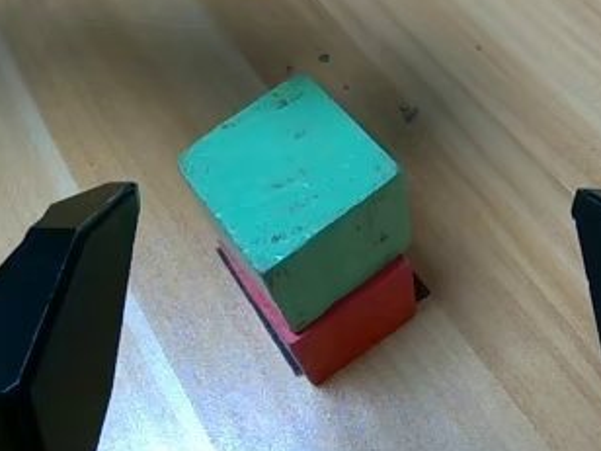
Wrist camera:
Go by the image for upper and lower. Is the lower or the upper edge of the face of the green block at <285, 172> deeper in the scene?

the upper edge

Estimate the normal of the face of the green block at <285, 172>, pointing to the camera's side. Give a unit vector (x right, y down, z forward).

x=-0.15, y=-0.46, z=-0.87

